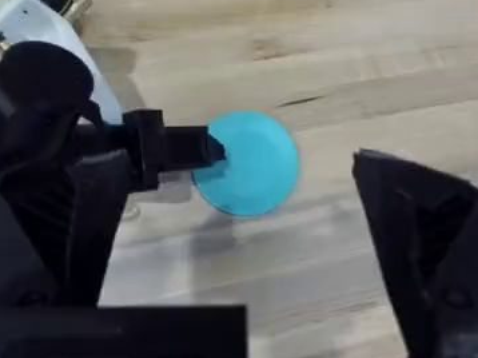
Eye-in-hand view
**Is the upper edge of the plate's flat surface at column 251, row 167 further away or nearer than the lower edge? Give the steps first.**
Normal (right, down, forward): (0.06, -0.19, -0.98)
Result: further away

